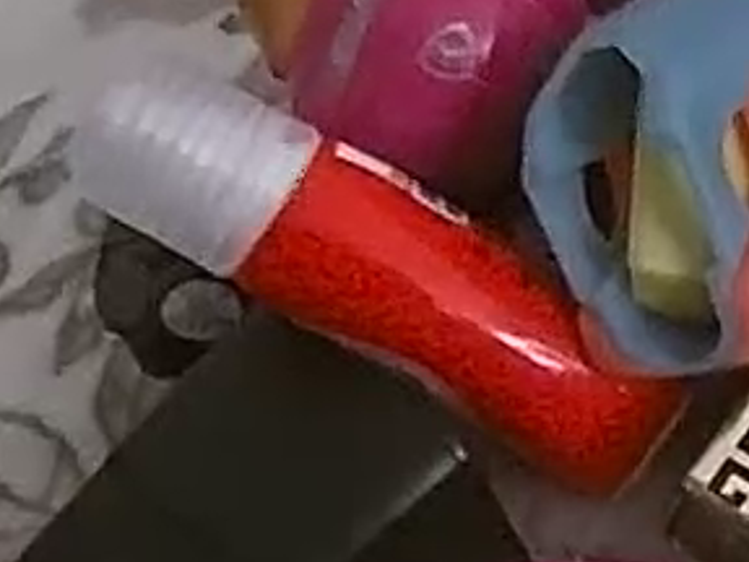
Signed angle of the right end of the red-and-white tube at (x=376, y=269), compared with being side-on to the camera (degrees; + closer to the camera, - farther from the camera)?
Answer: -1
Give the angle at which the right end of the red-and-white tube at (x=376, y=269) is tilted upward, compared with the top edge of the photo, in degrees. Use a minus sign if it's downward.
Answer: -32
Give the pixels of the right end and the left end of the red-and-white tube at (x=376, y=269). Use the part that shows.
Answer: (x=652, y=451) and (x=94, y=101)
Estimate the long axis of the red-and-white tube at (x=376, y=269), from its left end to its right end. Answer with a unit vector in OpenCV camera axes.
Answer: (0.83, 0.55, 0.03)
